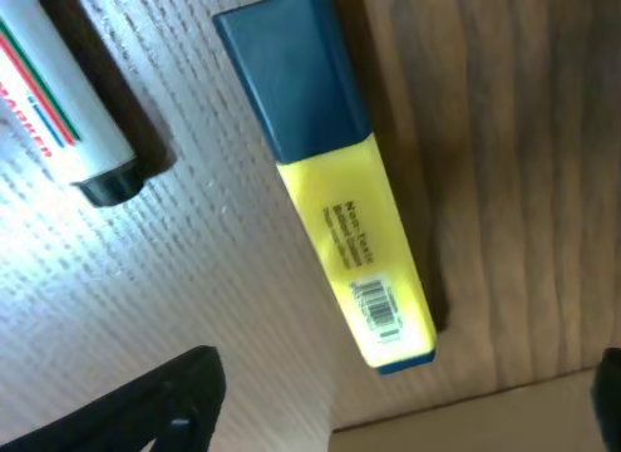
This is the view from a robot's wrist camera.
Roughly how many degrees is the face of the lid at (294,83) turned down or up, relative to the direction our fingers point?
Down by 3°.

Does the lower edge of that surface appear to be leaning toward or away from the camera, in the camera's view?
Away from the camera.

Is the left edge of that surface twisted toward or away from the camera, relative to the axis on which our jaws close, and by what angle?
Toward the camera by 9°.

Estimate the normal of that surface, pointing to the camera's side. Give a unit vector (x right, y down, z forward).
[-0.04, 0.48, -0.88]

